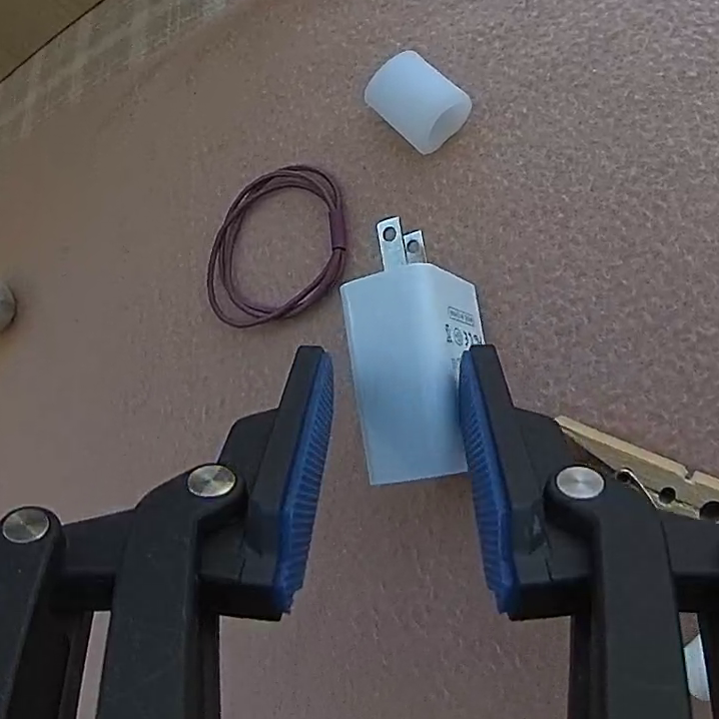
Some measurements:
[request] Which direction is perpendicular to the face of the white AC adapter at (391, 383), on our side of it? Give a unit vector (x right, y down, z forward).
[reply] (-0.54, -0.05, -0.84)
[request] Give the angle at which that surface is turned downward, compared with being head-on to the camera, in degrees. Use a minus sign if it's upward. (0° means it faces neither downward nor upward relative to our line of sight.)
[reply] -1
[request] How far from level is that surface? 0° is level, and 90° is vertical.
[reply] 4 degrees
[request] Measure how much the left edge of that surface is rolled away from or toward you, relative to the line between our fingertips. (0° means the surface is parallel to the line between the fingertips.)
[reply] 30 degrees away from me
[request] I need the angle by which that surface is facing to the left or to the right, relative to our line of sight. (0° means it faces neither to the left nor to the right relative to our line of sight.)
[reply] 30 degrees to the left
